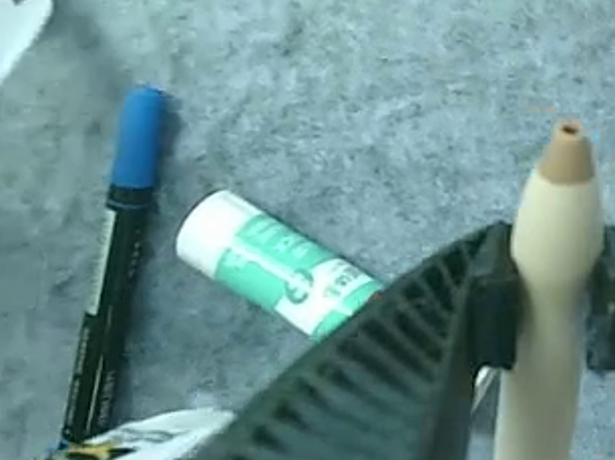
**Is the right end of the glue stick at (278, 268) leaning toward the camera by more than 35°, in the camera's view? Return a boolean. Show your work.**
Ends: right (364, 319); left (189, 215)
Axis, left to right (right, down, forward): x=0.79, y=0.49, z=-0.38
Result: false

